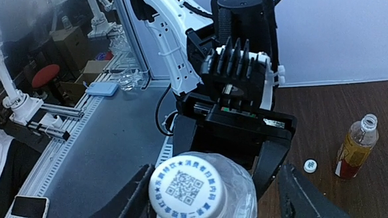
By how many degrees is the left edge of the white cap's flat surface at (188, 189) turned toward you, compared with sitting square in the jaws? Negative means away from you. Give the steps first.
Normal (right, down, forward): x=-0.11, y=-0.48, z=-0.87
Line between the fingertips: x=0.99, y=-0.01, z=-0.11
Result: -1
